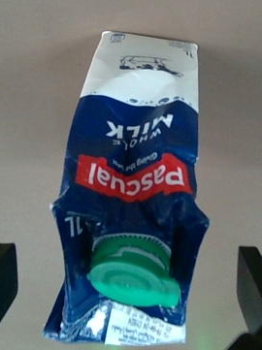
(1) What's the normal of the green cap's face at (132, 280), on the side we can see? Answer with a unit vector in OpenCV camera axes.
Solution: x=-0.25, y=0.68, z=-0.69
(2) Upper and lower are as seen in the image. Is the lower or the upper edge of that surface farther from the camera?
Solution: Lower.
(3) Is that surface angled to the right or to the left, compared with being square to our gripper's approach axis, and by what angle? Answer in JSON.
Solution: {"direction": "left", "degrees": 14}
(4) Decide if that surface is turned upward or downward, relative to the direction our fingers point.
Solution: Down.
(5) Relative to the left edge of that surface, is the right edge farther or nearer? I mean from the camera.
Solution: Nearer.
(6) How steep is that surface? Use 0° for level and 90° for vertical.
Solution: 10 deg.
